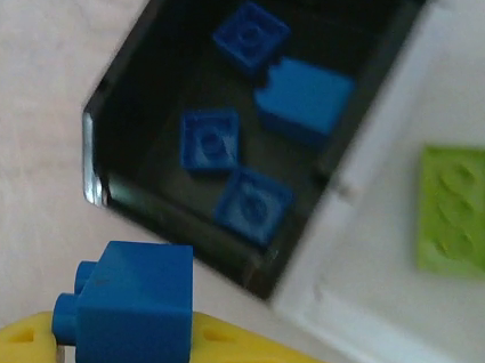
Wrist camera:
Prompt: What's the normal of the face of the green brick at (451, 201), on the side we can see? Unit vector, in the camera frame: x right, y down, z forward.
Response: (-0.10, -0.20, -0.97)

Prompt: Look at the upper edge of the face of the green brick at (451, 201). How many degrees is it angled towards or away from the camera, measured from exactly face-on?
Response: away by 10°

